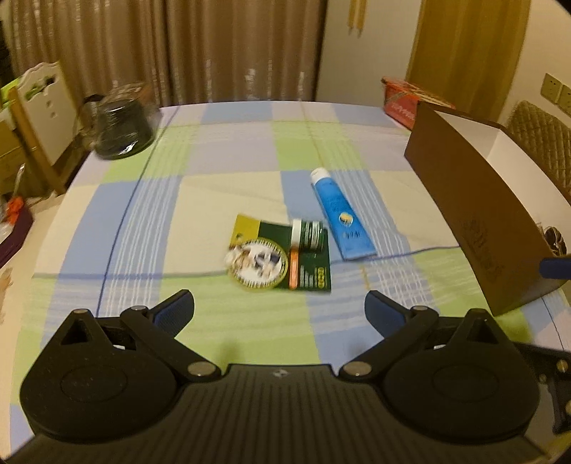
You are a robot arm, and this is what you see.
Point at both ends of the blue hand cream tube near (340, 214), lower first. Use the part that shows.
(363, 260) and (315, 169)
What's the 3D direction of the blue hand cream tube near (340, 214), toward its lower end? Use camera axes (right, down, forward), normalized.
x=0.31, y=0.81, z=-0.50
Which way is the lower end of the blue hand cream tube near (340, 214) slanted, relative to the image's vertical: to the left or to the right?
to the right
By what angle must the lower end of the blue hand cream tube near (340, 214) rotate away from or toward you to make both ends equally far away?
turn it 30 deg away from me
